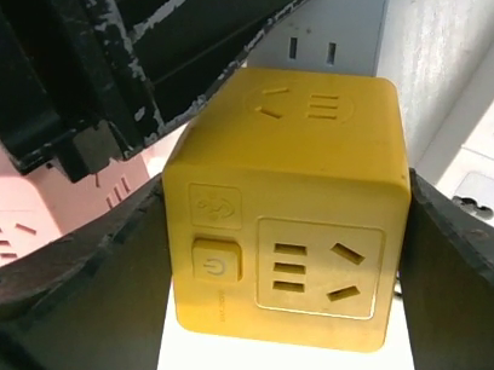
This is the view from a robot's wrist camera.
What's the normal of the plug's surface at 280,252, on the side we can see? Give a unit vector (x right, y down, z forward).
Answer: (-0.17, 0.51, -0.84)
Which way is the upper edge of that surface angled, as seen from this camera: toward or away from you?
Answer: toward me
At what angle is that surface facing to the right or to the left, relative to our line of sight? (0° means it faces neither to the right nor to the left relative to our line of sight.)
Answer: to the left by 9 degrees
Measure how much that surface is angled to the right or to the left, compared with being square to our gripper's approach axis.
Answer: to the left by 6 degrees
